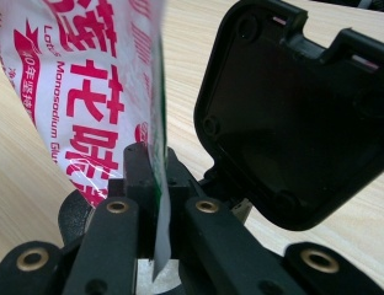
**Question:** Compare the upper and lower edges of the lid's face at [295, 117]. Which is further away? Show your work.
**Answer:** Normal (right, down, forward): x=-0.82, y=0.28, z=-0.50
Result: lower

